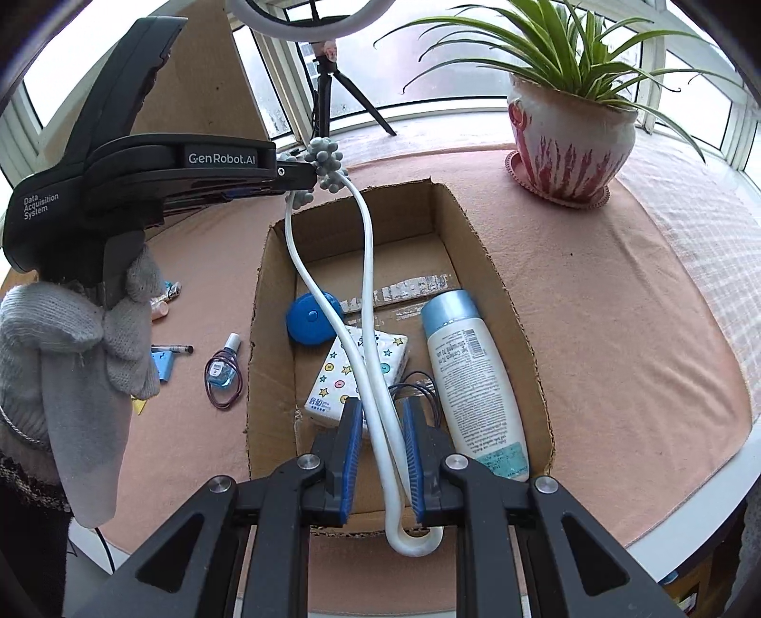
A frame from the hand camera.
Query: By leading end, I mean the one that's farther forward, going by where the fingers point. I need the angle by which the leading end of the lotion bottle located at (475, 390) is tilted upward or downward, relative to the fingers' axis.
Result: upward by 42°
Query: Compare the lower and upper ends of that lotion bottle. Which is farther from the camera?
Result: the upper end
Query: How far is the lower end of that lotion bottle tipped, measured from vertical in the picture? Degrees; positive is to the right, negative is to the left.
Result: 19
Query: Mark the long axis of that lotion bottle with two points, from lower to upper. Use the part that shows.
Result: (506, 487) and (439, 294)
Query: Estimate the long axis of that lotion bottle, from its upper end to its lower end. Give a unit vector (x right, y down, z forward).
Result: (0.19, 0.78, -0.60)
